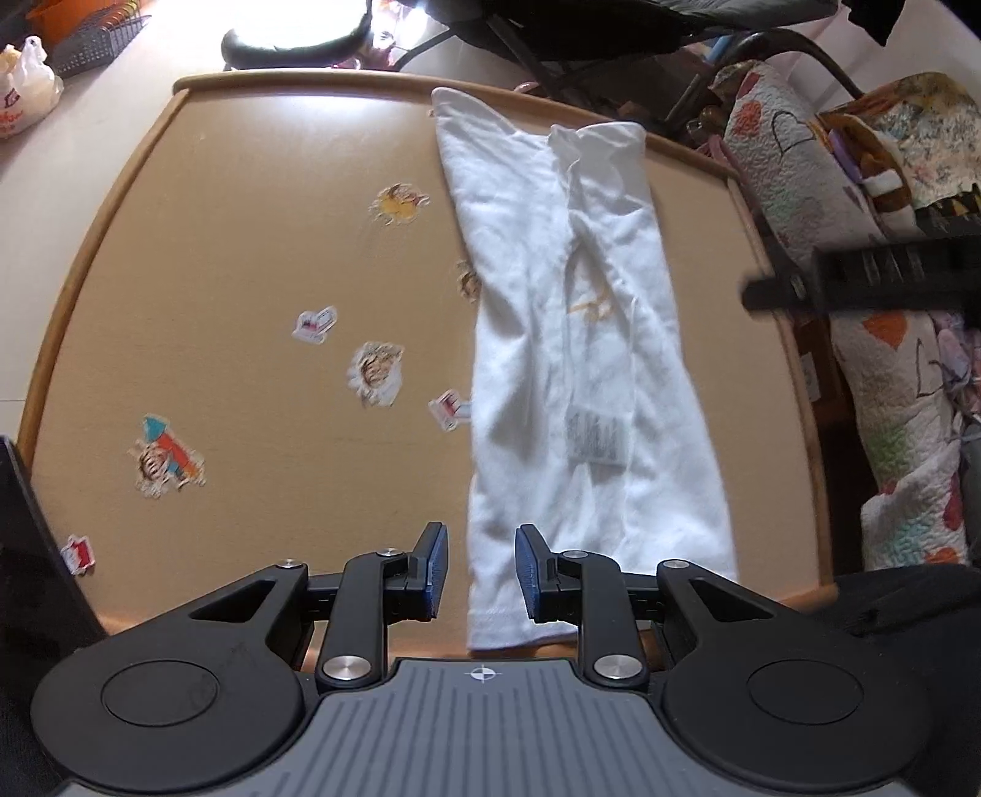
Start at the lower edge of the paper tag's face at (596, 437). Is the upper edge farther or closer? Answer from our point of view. Farther
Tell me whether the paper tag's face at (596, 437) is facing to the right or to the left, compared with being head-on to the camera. Right
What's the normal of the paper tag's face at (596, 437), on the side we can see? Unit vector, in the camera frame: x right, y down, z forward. [0.34, -0.34, -0.88]
